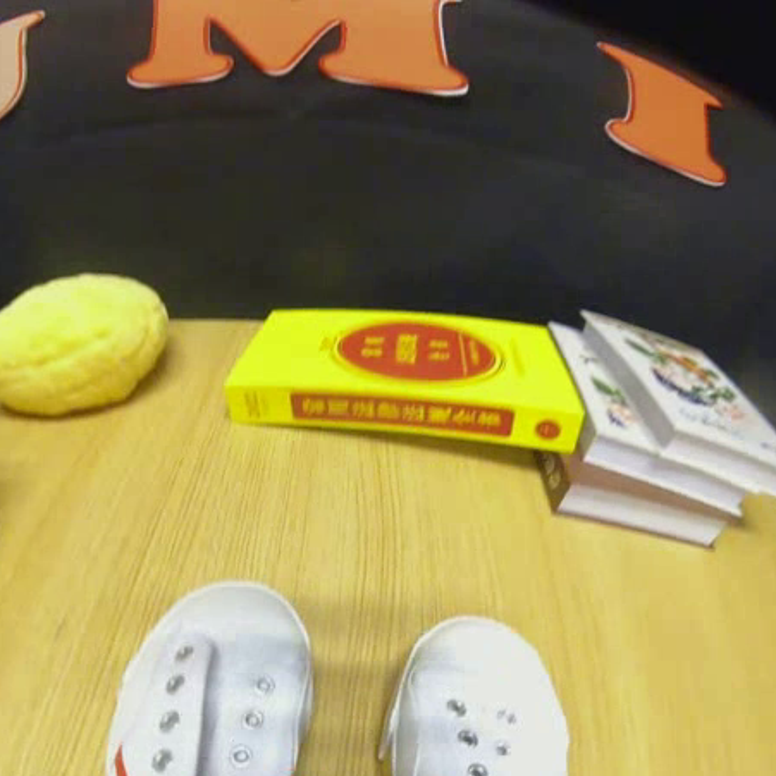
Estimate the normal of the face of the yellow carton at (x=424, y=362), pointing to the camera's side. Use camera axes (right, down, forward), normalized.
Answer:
x=0.00, y=-0.85, z=-0.52
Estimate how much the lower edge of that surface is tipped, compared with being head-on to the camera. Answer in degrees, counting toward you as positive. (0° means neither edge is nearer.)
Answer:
62
